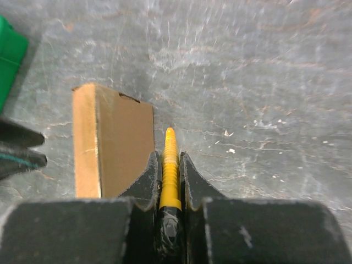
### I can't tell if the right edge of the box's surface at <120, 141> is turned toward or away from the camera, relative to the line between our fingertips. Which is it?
away

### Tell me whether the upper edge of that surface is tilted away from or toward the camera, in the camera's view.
away

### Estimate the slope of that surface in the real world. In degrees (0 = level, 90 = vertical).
86°

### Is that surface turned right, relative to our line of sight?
yes

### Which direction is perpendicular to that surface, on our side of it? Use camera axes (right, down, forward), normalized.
x=0.95, y=-0.10, z=-0.29

